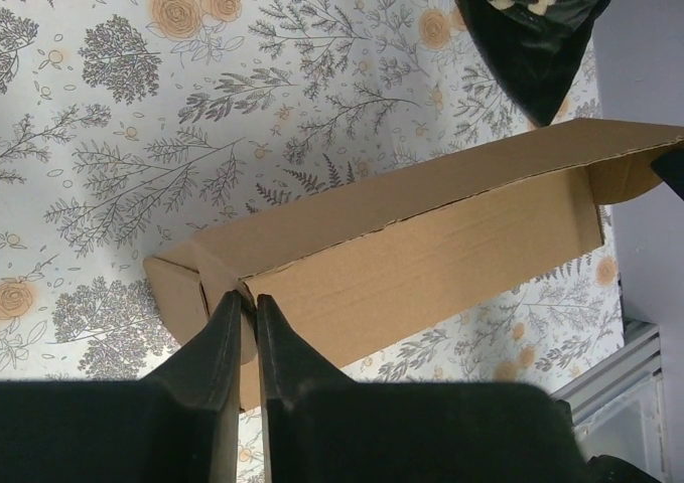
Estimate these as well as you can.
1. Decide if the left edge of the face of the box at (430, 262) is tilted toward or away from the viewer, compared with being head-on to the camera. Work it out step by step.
Normal (right, down, forward): (0.55, 0.06, -0.83)
Result: toward the viewer
